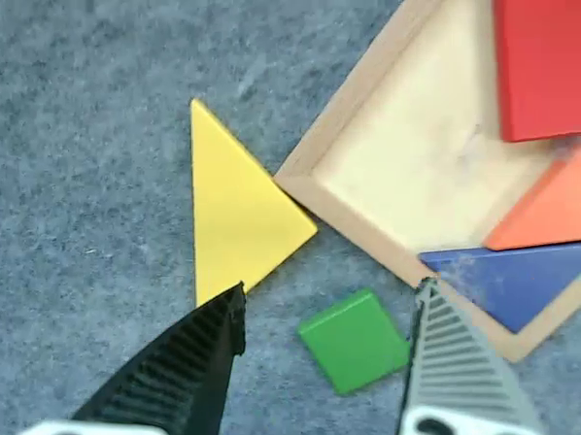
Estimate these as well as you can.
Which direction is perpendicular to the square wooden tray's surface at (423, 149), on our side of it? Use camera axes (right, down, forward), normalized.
x=-0.06, y=0.21, z=-0.98
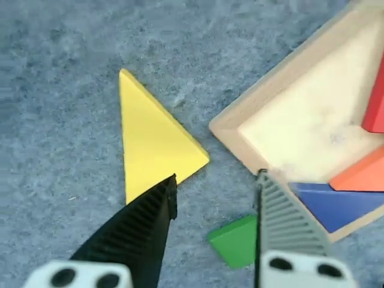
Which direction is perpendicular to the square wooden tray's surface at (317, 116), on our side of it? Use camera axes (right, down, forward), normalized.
x=0.00, y=0.48, z=-0.88
